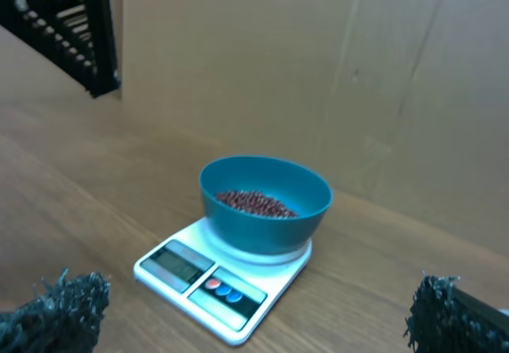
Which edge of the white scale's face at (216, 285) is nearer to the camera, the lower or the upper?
The lower edge.
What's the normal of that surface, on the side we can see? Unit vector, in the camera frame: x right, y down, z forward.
(0.09, -0.86, -0.51)
